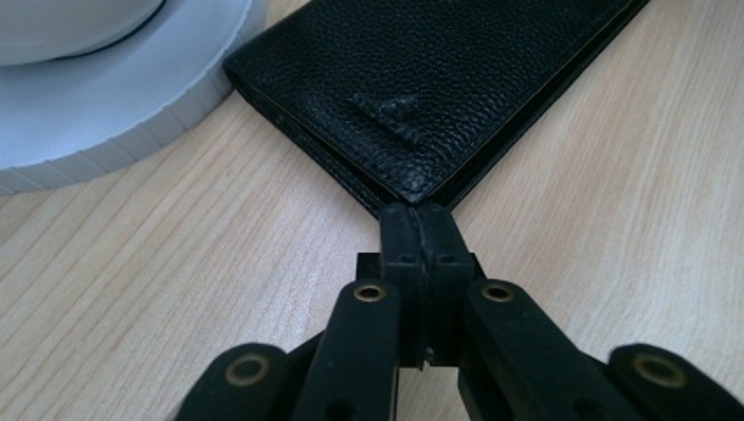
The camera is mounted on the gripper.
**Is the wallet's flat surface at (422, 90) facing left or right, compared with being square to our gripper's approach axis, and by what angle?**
right by 1 deg

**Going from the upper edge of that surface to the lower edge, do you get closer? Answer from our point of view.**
yes

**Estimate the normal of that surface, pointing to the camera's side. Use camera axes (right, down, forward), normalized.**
[0.01, -0.39, -0.92]

